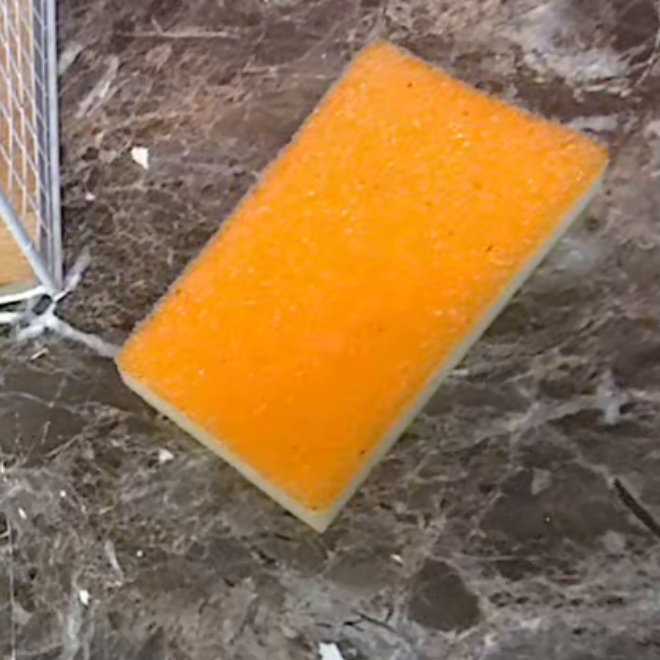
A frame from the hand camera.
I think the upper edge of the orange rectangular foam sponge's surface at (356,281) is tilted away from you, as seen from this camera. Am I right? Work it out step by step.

Normal (right, down, forward): x=-0.04, y=-0.40, z=-0.92
Result: Yes

